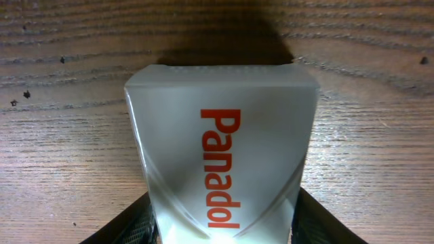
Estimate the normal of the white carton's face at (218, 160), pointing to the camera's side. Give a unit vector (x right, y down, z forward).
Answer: [-0.04, 0.43, -0.90]
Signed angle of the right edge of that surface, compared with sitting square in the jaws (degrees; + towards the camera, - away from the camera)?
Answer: 2
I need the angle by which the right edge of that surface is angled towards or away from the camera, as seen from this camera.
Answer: 2 degrees towards
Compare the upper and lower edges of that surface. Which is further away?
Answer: lower
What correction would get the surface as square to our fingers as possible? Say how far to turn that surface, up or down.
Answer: turn it 1 degree up
